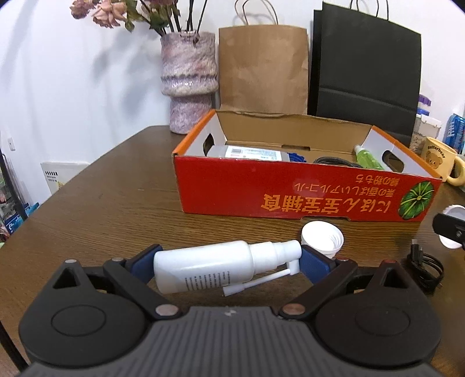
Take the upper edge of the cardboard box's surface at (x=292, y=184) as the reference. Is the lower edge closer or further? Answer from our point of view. further
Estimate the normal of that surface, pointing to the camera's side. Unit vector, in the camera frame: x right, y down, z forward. (-0.09, 0.57, -0.82)
